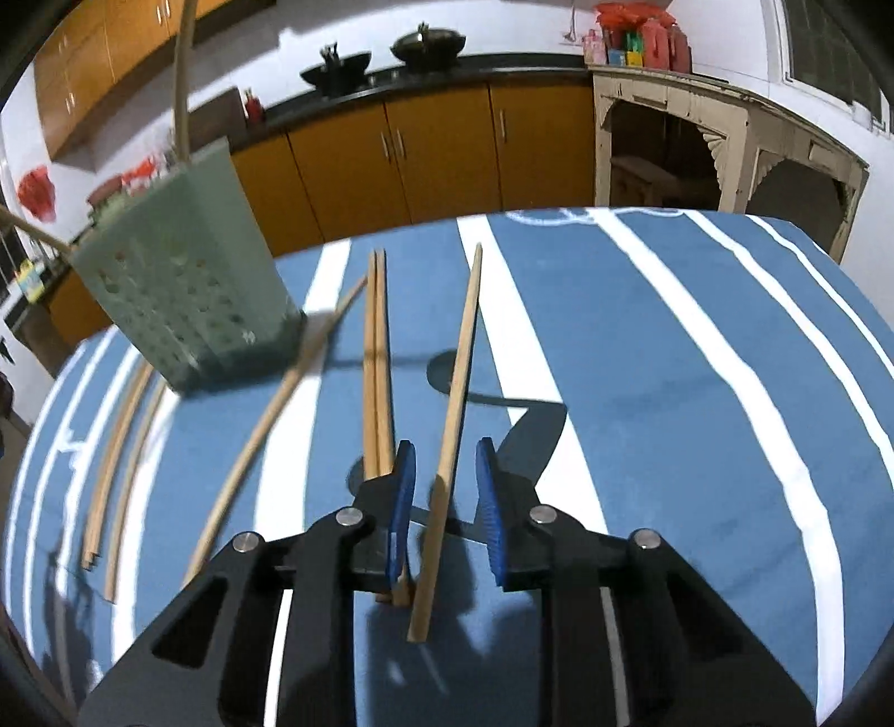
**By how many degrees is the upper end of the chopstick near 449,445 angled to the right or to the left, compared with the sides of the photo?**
9 deg to the right

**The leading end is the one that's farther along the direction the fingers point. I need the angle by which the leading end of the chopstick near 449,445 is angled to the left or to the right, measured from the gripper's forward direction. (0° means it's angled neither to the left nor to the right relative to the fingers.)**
10 deg to the right

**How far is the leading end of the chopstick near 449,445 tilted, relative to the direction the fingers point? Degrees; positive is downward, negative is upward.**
-33

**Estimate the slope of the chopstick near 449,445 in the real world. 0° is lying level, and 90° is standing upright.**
1 deg

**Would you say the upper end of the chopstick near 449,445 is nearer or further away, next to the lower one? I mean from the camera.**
Further away

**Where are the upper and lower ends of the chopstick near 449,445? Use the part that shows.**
479,244 and 416,643

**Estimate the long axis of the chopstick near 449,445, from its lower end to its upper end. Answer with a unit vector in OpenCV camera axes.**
[0.14, -0.74, 0.66]

